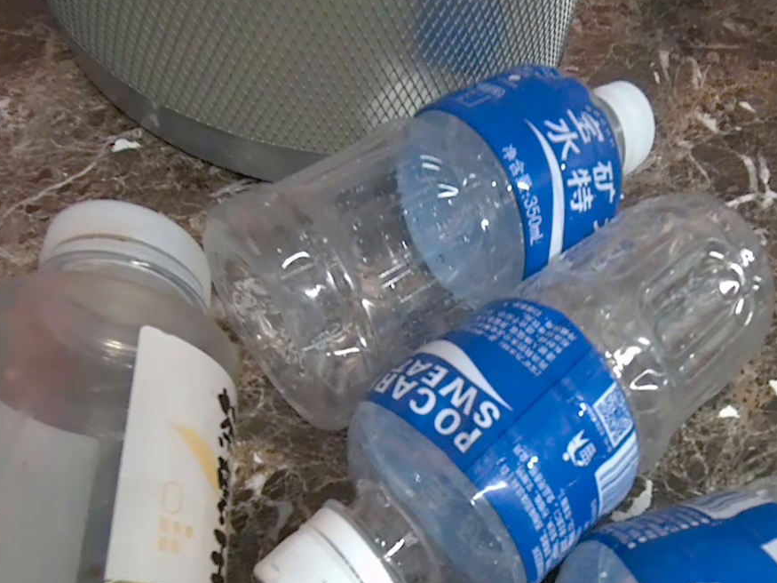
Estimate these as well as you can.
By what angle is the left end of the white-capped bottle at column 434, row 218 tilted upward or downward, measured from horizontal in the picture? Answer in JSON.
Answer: {"direction": "down", "degrees": 31}
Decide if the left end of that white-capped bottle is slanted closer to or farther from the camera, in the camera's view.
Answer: closer
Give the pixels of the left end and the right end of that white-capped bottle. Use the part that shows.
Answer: column 237, row 336 and column 645, row 92
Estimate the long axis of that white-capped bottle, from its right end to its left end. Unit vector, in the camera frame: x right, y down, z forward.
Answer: (-0.80, 0.47, -0.36)
